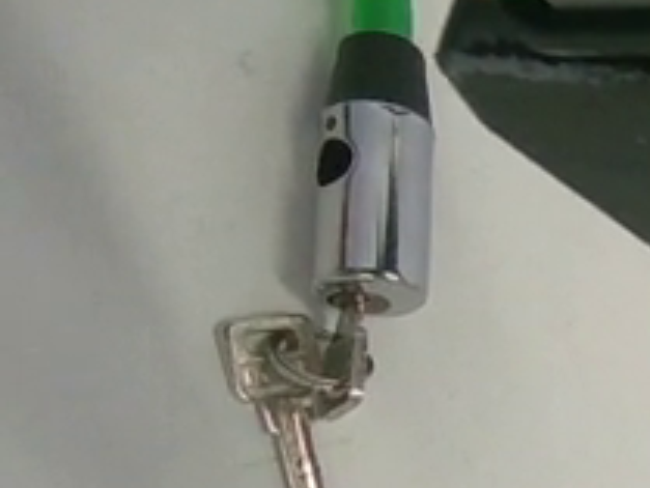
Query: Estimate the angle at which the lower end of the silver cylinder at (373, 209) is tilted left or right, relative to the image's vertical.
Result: 0°
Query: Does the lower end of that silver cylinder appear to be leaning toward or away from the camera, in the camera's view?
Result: toward the camera
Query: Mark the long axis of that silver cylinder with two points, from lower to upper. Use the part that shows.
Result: (373, 315) and (373, 100)
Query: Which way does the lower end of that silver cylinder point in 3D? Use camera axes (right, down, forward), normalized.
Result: x=-0.03, y=0.93, z=-0.36
